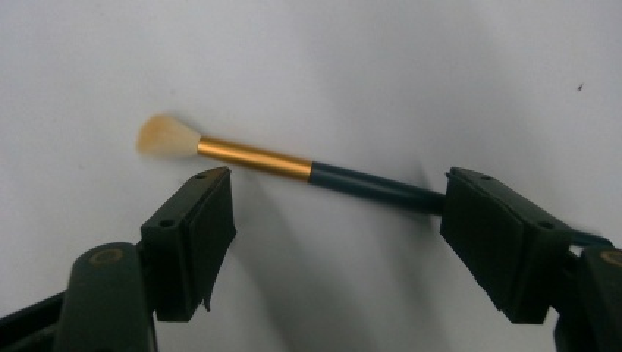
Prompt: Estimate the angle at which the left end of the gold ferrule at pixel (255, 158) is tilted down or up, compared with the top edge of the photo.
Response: 13° up

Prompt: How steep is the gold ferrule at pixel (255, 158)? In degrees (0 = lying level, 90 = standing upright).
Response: 0°

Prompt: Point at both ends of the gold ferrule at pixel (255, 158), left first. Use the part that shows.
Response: (197, 144) and (310, 171)

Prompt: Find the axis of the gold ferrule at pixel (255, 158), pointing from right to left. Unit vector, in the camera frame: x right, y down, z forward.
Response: [-0.97, -0.23, -0.07]

